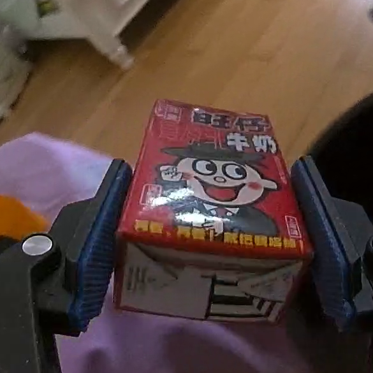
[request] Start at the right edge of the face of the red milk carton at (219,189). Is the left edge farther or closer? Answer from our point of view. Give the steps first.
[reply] Normal (right, down, forward): (0.08, -0.81, -0.58)
Result: Closer
